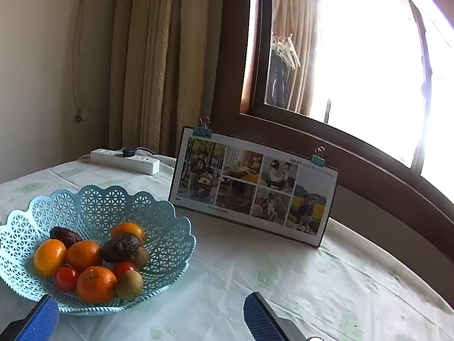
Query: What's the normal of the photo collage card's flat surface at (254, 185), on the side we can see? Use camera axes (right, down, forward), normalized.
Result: x=-0.02, y=-0.04, z=-1.00
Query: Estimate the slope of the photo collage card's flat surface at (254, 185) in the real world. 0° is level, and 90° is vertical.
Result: 72°
